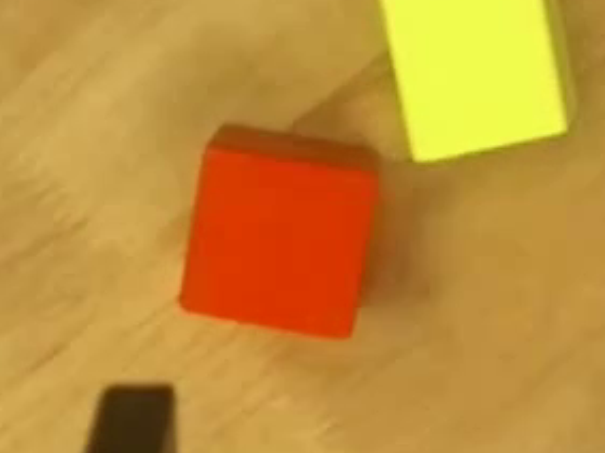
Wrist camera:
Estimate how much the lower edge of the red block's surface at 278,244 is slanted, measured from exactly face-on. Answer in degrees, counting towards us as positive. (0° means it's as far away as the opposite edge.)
-11
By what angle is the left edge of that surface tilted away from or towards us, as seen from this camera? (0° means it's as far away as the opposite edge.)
3° away from us
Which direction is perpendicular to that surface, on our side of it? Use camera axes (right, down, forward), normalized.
x=-0.04, y=0.18, z=-0.98
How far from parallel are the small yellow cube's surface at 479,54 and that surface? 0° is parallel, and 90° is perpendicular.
1°
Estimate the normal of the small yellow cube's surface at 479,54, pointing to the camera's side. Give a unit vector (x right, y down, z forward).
x=-0.05, y=0.20, z=-0.98
